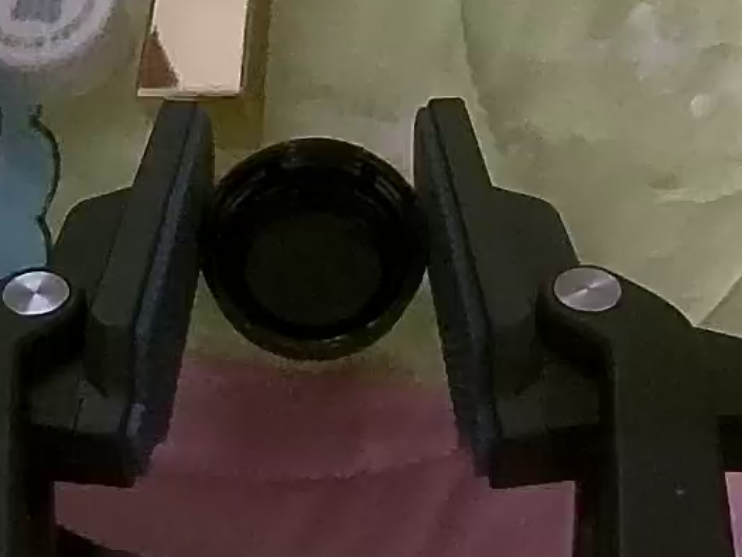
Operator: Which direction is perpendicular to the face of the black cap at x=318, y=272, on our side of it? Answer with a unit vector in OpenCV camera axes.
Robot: [0.02, 0.10, -1.00]
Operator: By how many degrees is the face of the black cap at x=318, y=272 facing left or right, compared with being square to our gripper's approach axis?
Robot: left by 3 deg
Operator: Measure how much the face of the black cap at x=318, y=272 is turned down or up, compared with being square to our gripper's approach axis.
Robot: up by 34 deg
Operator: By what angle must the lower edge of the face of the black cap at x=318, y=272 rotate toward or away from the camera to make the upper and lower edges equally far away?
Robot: turn it toward the camera by 5 deg
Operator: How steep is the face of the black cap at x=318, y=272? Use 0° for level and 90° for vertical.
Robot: 24 deg
